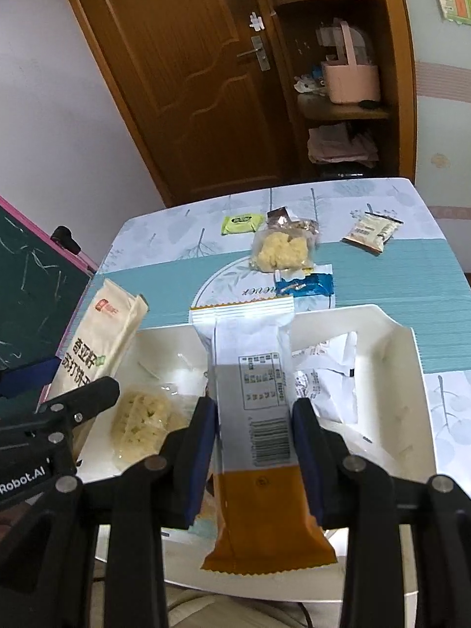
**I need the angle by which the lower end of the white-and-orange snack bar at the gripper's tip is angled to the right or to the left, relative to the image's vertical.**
Right by 8°

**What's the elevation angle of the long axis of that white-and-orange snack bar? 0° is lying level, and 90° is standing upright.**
7°

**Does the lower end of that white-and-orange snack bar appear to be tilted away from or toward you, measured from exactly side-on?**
Toward

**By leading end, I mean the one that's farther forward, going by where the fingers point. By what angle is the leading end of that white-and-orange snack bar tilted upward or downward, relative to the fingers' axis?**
Up by 45°

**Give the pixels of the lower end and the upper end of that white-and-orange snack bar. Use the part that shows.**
x=275, y=574 and x=239, y=301

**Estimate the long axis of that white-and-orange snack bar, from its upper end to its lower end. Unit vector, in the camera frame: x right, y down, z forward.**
[0.09, 0.83, -0.55]

